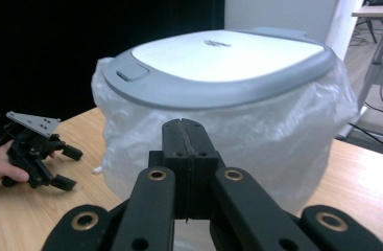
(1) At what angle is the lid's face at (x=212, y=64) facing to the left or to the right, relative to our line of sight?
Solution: left by 2 degrees
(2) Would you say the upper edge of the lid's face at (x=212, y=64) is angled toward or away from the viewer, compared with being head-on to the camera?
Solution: away
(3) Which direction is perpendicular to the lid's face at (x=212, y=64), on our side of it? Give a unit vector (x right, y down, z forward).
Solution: [-0.03, -0.82, -0.57]
